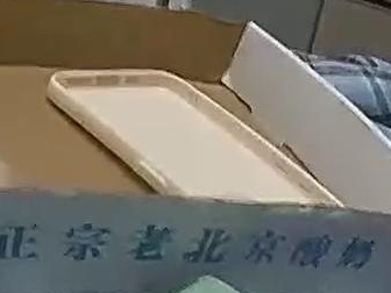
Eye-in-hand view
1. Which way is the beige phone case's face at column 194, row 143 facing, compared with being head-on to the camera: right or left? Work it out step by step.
Normal (right, down, forward): [0.27, -0.87, -0.41]
Result: right
